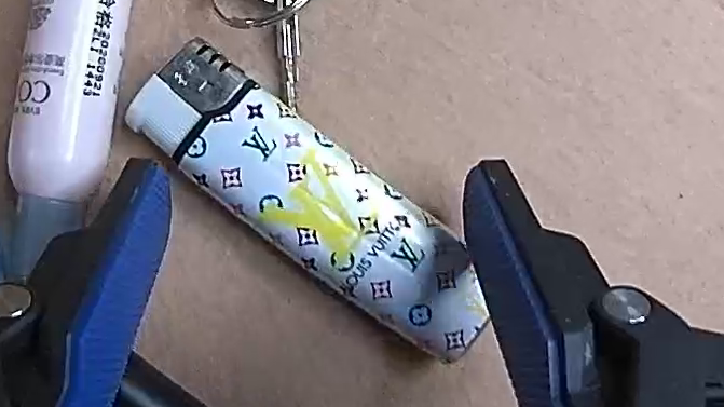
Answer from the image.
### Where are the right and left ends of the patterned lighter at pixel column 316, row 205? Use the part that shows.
column 483, row 329 and column 155, row 71

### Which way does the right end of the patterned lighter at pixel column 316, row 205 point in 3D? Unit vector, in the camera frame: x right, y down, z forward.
x=0.78, y=0.62, z=0.07

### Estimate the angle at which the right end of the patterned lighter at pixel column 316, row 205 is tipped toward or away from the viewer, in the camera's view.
away by 1 deg

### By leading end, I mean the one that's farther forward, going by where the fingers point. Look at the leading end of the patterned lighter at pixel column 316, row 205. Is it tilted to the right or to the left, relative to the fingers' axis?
left

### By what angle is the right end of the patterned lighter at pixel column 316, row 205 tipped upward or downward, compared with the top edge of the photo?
down by 38 deg

